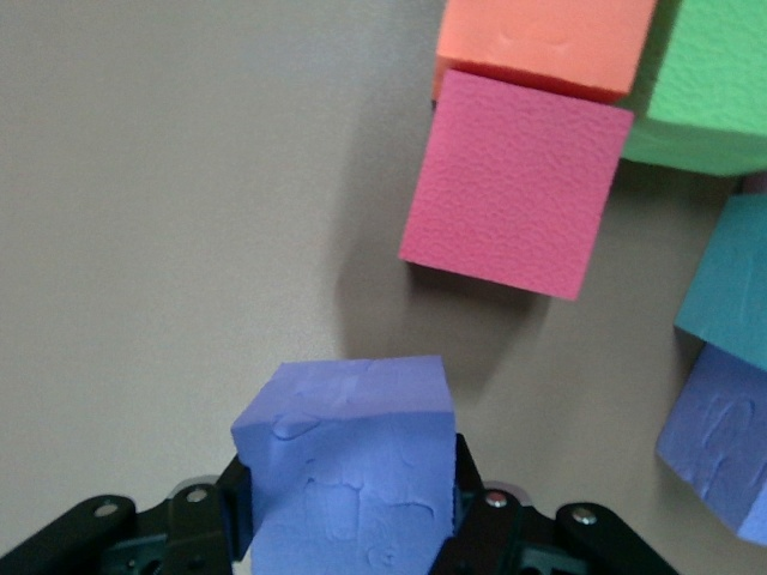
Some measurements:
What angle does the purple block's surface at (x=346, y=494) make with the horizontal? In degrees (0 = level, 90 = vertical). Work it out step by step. Normal (right, down, forward): (-0.06, 0.12, -0.99)
Up: (-0.09, 0.18, -0.98)
Result: 4°
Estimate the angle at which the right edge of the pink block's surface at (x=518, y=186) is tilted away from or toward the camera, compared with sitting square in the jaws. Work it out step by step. Normal (right, down, forward): (-0.09, 0.15, -0.98)
Line between the fingertips: (1.00, -0.02, -0.01)
Result: 4° toward
